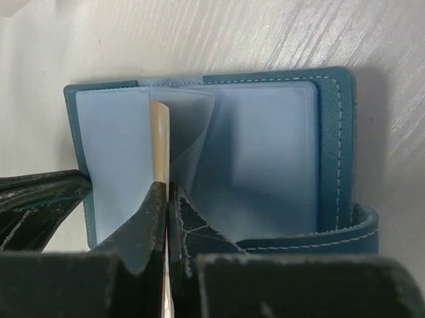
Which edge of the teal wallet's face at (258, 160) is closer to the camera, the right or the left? right
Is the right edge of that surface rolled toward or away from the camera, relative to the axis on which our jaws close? toward
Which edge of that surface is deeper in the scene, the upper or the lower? lower
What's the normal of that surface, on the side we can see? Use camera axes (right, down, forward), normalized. x=-0.56, y=0.23, z=-0.80
